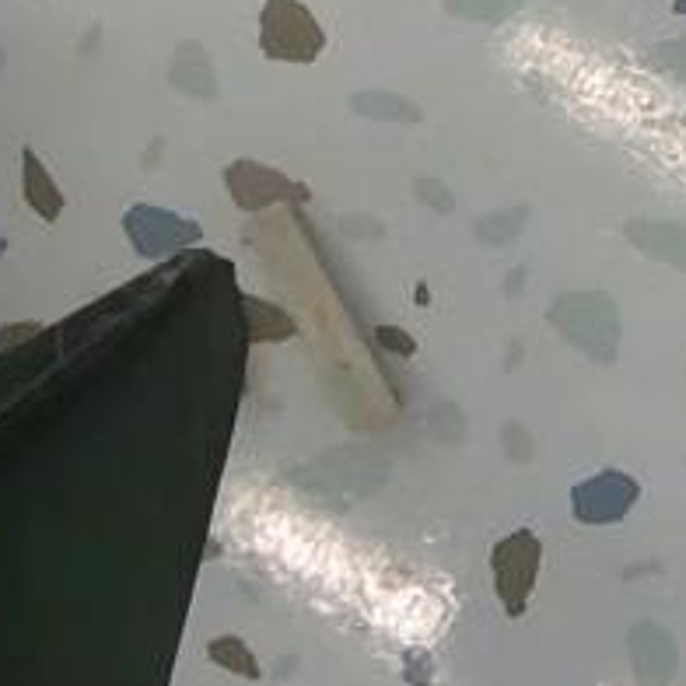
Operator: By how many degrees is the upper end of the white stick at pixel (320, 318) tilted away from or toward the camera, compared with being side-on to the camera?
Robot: 3 deg away
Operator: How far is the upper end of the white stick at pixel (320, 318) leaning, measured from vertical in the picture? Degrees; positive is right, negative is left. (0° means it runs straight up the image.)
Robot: -28
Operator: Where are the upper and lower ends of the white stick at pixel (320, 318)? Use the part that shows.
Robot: (263, 210) and (378, 426)
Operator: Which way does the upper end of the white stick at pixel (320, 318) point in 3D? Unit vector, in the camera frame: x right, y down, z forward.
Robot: x=-0.47, y=-0.88, z=0.03
